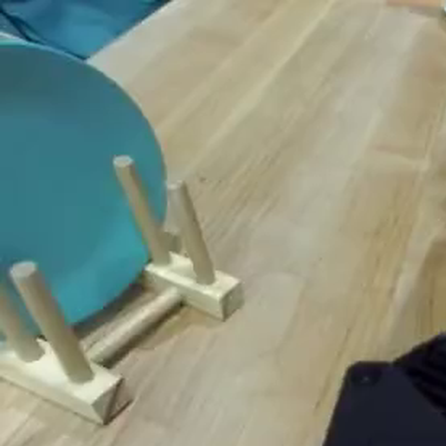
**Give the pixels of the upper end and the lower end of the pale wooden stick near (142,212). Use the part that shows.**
(118,156) and (164,264)

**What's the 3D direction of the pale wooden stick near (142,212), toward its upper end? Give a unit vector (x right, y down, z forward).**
x=-0.21, y=-0.80, z=-0.55

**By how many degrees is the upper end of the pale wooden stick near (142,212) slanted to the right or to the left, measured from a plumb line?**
3° left

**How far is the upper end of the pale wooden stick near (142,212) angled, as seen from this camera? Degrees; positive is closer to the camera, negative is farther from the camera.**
32

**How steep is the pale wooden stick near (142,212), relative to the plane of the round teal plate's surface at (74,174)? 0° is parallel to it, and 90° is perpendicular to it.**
4°

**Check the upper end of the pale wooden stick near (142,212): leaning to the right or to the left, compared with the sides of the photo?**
left

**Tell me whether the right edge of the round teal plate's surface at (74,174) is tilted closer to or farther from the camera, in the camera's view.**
farther

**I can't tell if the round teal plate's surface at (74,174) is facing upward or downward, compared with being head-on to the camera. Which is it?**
down

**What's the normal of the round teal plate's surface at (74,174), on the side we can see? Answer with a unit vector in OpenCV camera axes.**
x=0.65, y=0.24, z=-0.72

